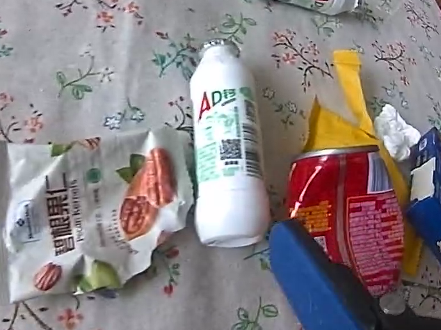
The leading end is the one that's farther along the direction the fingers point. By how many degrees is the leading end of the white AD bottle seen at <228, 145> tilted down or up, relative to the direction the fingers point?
up by 45 degrees
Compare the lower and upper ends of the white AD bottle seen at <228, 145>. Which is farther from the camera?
the upper end
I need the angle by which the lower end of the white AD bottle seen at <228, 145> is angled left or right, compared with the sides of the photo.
right by 5 degrees
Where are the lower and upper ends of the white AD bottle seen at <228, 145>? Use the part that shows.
<234, 248> and <216, 41>
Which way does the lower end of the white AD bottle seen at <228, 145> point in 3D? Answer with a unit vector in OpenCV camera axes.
x=0.07, y=0.92, z=-0.38
